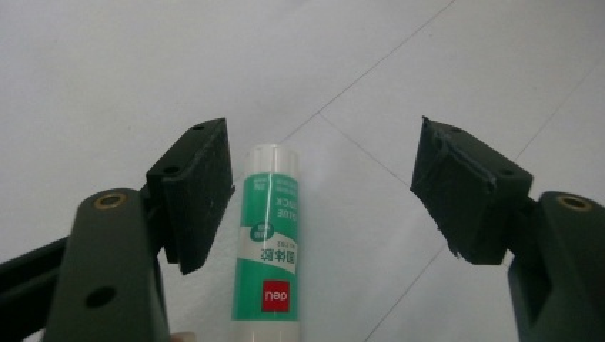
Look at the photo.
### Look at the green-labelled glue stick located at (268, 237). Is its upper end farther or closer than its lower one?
farther

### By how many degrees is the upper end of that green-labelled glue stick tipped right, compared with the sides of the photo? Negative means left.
3

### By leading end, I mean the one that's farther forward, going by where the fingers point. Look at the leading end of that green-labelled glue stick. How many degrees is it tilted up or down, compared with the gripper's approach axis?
46 degrees up

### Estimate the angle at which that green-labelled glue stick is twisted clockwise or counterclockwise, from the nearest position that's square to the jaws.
0 degrees

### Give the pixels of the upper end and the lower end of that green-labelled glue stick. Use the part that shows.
(272, 144) and (263, 341)

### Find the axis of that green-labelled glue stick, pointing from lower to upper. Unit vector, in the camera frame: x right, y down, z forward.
x=0.00, y=-0.90, z=0.44

